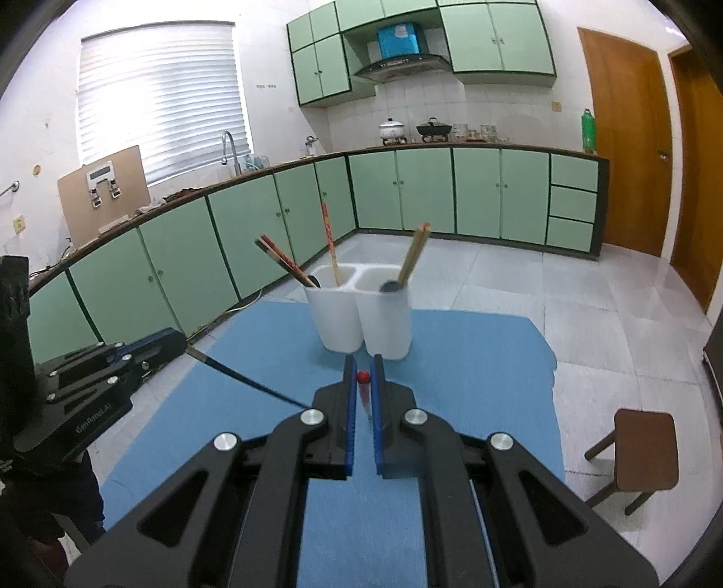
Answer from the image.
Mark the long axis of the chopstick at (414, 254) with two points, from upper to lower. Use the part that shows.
(427, 222) and (399, 286)
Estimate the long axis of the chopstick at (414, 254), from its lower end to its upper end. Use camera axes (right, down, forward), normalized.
[0.18, -0.61, -0.77]
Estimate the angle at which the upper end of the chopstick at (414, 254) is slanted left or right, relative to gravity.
Right by 22 degrees
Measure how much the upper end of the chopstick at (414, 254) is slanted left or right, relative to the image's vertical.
Right by 24 degrees
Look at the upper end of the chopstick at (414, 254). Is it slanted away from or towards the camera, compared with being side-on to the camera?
Towards
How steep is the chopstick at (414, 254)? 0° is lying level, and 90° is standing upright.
62 degrees
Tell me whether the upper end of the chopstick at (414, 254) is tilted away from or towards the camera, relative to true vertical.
Towards
